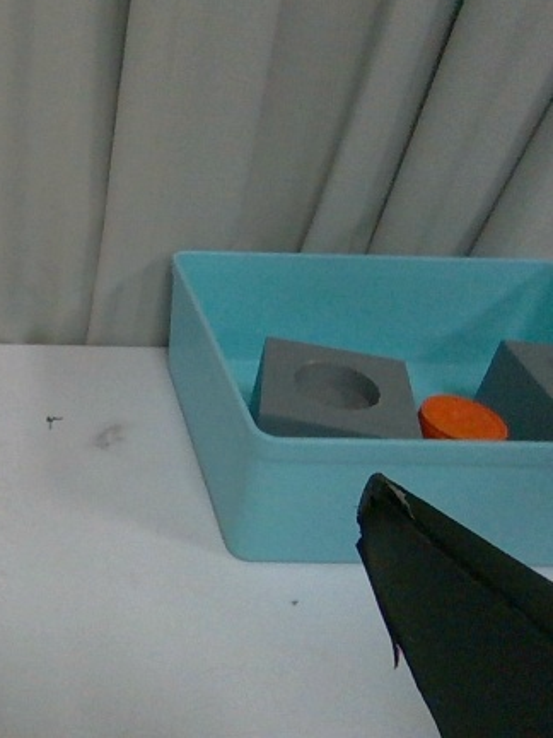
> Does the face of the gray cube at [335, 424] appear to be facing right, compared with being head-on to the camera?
Yes.
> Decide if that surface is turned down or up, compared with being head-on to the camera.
Up.
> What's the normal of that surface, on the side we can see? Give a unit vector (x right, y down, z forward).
x=0.22, y=-0.81, z=-0.55
